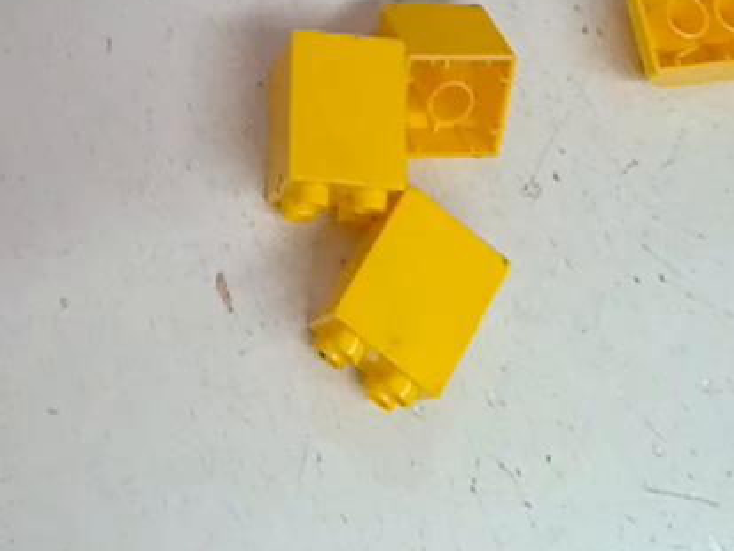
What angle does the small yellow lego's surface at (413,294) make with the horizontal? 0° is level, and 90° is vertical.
2 degrees

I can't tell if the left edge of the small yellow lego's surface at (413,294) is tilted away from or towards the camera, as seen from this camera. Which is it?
Towards

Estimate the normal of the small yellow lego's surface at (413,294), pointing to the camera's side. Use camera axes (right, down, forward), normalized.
(0.25, -0.10, -0.96)

